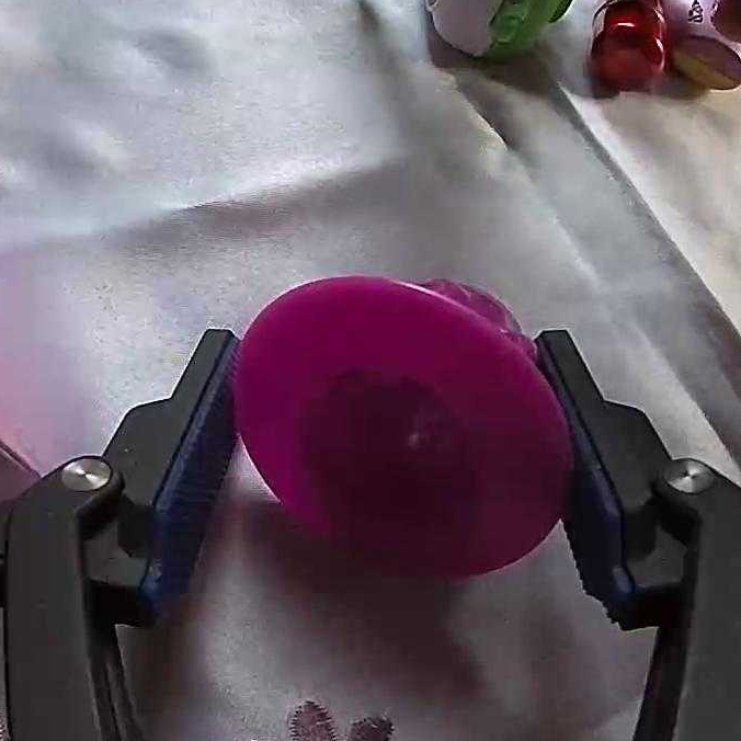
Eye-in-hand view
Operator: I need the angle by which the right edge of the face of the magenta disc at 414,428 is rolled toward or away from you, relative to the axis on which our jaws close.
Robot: 17° toward me
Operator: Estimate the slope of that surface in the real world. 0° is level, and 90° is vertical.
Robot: 58°
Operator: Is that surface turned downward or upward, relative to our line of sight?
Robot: downward
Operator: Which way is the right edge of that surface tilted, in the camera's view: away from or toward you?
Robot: toward me
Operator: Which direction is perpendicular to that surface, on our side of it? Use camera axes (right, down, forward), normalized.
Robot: (-0.29, 0.44, -0.85)
